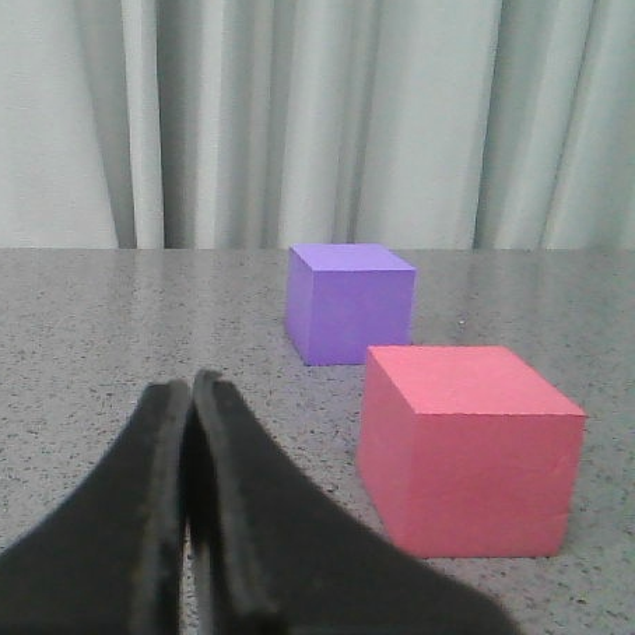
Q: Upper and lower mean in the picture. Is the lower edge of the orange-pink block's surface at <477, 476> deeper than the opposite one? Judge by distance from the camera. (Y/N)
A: Y
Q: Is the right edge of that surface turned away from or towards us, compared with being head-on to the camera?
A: Away from us
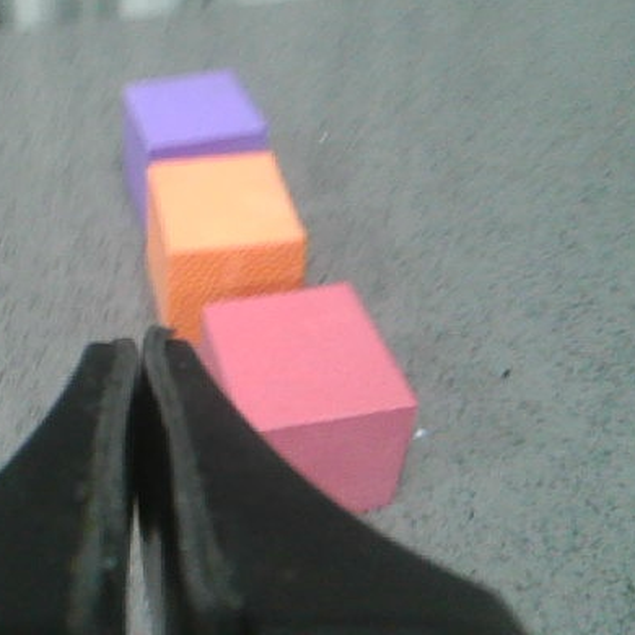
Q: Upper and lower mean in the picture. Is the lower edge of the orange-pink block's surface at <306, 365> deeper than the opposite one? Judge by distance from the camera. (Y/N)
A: N
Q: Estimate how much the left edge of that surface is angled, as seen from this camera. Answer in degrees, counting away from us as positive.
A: -7
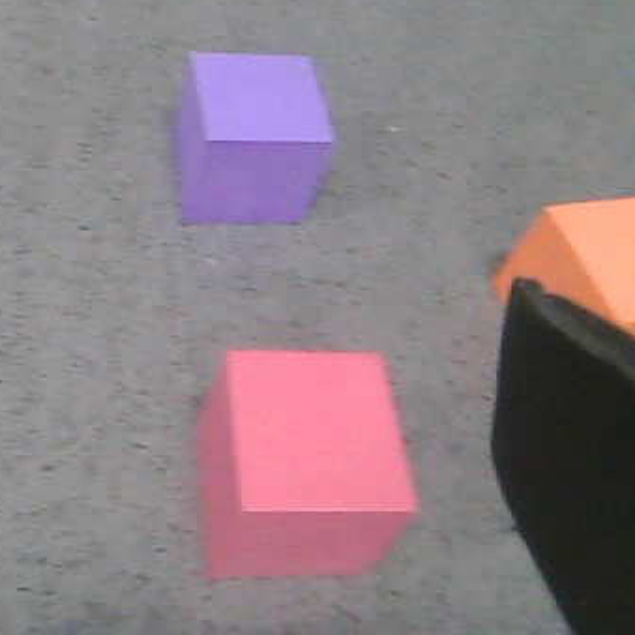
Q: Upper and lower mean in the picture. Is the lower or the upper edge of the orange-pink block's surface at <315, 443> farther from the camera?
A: The upper edge
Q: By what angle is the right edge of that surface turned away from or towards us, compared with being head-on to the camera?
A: 15 degrees away from us
